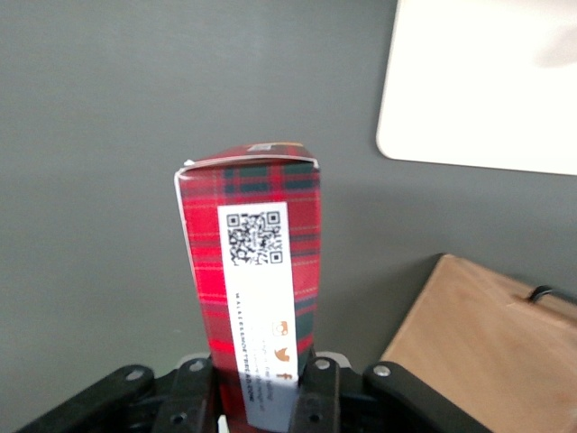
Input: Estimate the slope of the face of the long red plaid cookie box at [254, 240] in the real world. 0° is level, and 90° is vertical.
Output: 2°.
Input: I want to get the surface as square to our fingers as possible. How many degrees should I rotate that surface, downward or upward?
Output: Turn it 8° up.
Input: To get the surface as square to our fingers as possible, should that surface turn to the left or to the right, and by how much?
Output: Turn it 1° left.
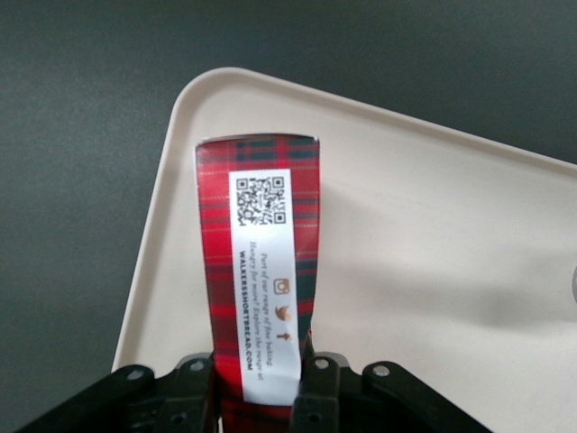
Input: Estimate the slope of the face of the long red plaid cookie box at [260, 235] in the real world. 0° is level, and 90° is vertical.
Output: 13°.
